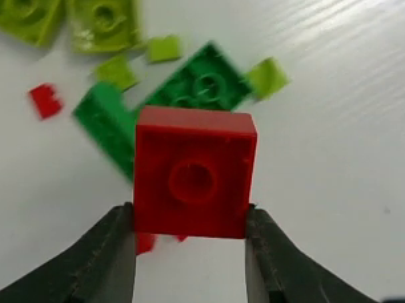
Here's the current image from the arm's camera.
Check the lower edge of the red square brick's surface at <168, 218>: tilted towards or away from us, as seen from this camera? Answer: away
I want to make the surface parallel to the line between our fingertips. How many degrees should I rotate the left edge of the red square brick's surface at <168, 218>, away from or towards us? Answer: turn it 2 degrees away from us
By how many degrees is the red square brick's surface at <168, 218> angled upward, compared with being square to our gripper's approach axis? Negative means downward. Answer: 30
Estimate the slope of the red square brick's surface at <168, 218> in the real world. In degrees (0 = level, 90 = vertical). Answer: 13 degrees
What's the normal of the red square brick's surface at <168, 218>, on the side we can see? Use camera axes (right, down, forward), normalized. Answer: (0.01, 0.33, -0.94)
